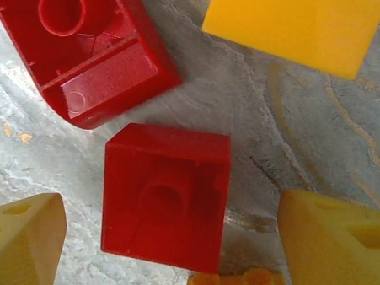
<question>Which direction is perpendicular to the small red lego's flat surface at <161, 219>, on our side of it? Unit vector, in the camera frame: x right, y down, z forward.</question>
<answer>[-0.13, 0.34, -0.93]</answer>
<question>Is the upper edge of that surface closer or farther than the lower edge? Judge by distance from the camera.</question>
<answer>Closer</answer>
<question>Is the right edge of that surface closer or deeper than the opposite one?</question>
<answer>Closer</answer>
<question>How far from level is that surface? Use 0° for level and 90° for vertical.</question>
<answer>1 deg</answer>
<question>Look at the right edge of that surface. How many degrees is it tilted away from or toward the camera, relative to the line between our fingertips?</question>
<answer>Toward the camera by 11 deg</answer>
